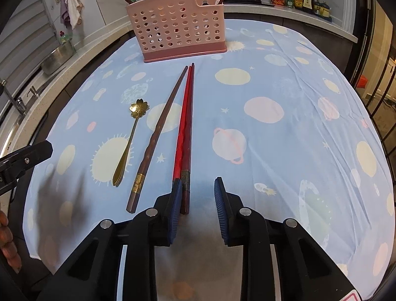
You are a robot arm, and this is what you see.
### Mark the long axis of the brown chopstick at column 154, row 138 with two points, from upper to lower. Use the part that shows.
column 187, row 66 and column 129, row 212

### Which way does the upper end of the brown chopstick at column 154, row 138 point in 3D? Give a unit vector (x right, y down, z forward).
[0.18, -0.85, 0.49]

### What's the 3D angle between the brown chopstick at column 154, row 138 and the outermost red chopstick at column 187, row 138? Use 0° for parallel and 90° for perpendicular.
10 deg

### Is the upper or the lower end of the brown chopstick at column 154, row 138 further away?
the upper end

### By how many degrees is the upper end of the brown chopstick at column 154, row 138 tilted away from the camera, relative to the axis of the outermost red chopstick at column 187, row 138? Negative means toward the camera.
-4

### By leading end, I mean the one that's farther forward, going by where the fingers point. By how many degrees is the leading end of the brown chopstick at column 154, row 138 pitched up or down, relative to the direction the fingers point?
up by 43 deg

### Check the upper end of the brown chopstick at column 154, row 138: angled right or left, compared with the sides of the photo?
right

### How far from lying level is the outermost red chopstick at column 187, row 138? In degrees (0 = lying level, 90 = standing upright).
0 deg

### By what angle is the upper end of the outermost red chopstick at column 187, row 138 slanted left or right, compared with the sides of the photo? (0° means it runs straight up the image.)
right by 3 deg

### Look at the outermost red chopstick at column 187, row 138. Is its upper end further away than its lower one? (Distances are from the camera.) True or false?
true

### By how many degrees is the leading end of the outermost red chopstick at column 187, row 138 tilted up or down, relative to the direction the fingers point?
up by 42 deg

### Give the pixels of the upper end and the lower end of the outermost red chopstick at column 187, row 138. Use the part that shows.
column 192, row 62 and column 184, row 214

